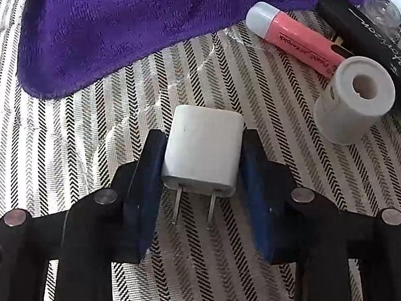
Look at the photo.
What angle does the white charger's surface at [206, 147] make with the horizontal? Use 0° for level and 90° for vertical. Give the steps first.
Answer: Normal (right, down, forward): (0.05, -0.32, -0.95)
Up: (-0.01, -0.29, -0.96)
Result: 4 degrees
